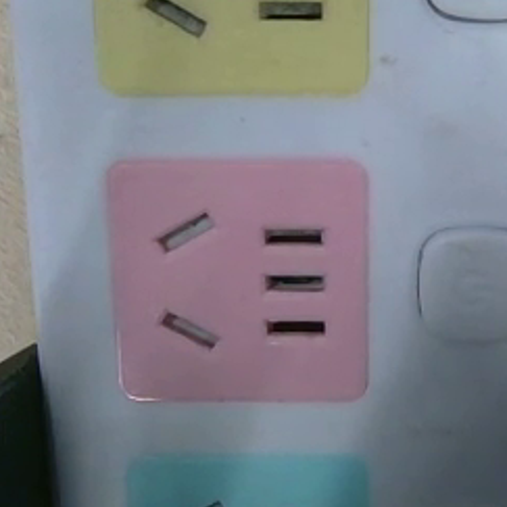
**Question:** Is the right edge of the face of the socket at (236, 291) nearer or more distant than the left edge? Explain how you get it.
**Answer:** Normal (right, down, forward): x=-0.14, y=0.25, z=-0.96
Result: nearer

